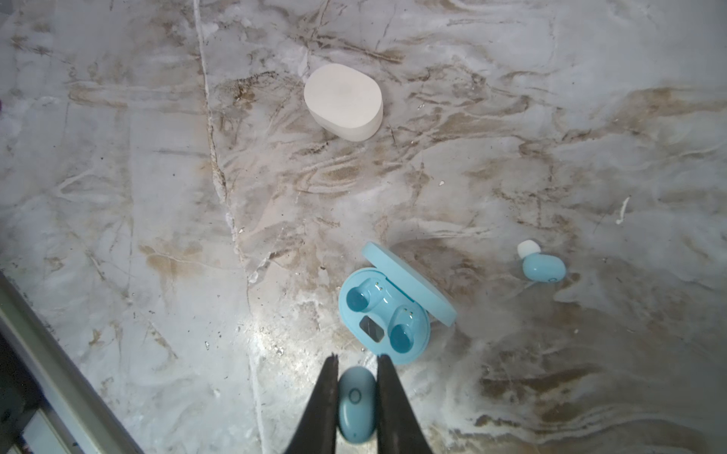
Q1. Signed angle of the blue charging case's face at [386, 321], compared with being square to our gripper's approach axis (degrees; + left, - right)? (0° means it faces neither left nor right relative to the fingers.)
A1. 11

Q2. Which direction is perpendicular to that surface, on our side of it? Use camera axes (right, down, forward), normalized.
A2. (-0.14, -0.19, -0.97)

